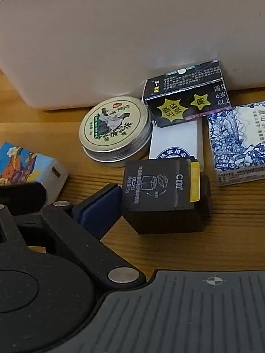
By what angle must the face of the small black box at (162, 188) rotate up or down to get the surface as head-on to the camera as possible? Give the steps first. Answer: Normal (right, down, forward): [-0.32, -0.49, -0.81]
Result: Turn it down by 28 deg.
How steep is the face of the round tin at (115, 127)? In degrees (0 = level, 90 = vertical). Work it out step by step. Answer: Normal (right, down, forward): [-0.34, -0.50, -0.80]
Up: [-0.31, -0.52, -0.80]
Result: 2 deg.
